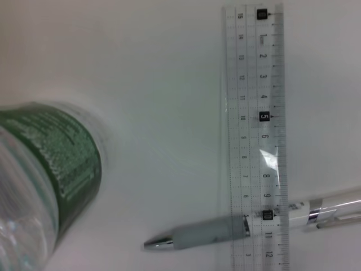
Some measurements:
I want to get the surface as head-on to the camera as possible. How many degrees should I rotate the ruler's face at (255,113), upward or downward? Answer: turn it 5 deg up
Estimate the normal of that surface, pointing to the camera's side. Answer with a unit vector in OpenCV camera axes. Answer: (-0.03, 0.15, -0.99)
